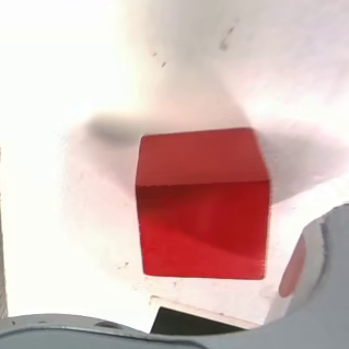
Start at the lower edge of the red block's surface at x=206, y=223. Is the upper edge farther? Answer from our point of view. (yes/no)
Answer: no
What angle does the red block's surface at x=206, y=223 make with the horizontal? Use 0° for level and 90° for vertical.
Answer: 1 degree
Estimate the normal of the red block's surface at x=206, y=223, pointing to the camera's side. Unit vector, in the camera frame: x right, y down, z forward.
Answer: [-0.02, 0.48, -0.88]
